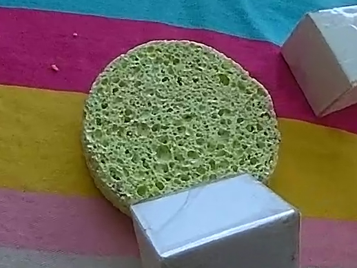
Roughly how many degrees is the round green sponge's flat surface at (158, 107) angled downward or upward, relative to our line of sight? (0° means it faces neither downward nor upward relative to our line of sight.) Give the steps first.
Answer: Normal (right, down, forward): [0.19, -0.39, -0.90]
Result: up by 27°
